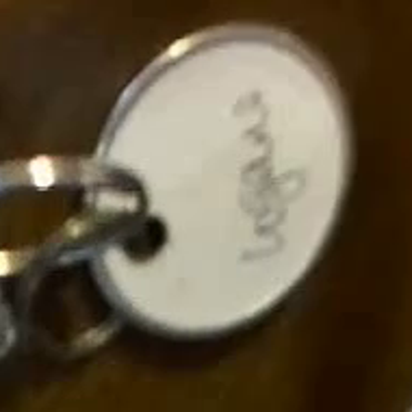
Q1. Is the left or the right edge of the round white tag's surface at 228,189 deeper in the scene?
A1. Right.

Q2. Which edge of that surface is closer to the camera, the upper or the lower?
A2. Upper.

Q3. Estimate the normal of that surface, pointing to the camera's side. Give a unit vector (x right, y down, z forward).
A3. (0.54, 0.23, -0.81)

